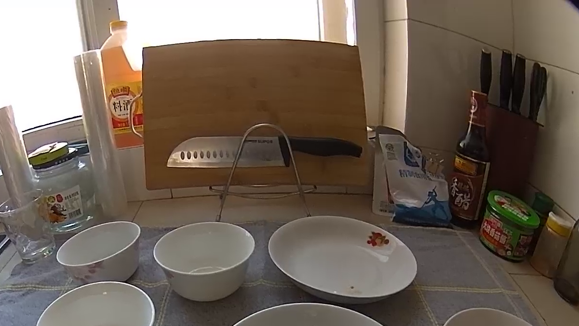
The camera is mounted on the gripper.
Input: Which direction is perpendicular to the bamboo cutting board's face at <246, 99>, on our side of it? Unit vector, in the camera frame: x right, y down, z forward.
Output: [0.13, -0.10, -0.99]
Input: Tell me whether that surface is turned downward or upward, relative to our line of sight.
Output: Up.
